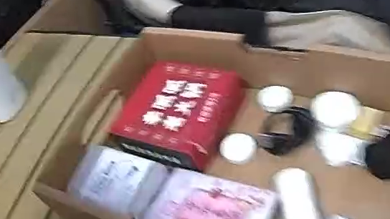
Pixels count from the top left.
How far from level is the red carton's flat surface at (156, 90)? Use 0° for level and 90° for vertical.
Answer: 4 degrees
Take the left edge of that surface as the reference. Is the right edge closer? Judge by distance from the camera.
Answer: yes
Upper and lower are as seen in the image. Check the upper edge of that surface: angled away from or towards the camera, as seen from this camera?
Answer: away
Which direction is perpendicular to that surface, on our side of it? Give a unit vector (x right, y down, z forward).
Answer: x=-0.36, y=-0.62, z=-0.69
